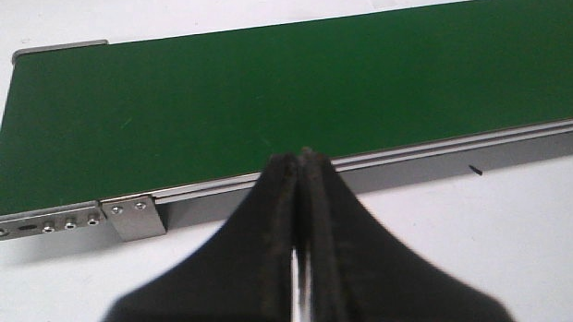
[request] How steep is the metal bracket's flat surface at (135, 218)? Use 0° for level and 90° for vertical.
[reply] 88 degrees.
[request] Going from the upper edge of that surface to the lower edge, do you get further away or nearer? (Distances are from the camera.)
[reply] Further away.
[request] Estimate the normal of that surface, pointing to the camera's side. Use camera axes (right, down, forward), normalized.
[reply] (0.19, 0.85, -0.49)
